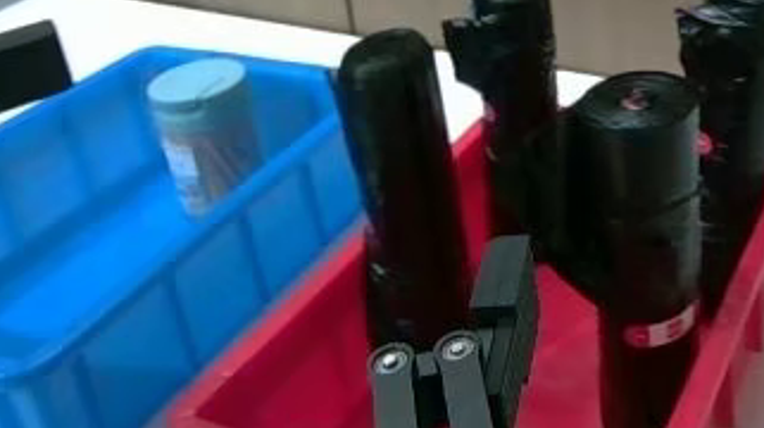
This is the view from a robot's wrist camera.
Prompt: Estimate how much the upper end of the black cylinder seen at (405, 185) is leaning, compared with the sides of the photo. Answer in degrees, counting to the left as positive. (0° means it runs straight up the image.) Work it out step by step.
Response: Ends: upper (384, 30); lower (428, 348)
Result: 8

